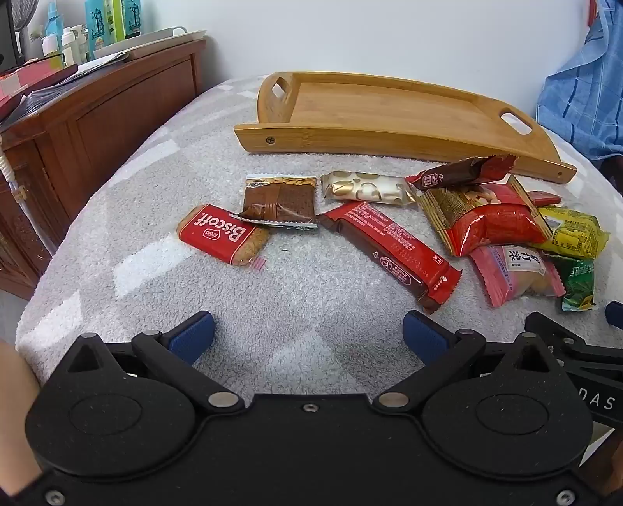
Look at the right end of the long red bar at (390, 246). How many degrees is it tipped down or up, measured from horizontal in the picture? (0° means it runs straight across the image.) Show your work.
Ends: right (451, 294); left (327, 200)
Result: Down by 38°.
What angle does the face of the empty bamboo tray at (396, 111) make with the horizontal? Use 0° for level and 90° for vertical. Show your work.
Normal (right, down, forward): (0.01, -0.68, -0.73)
Up: (-0.01, -0.63, -0.78)
Result: 5°.
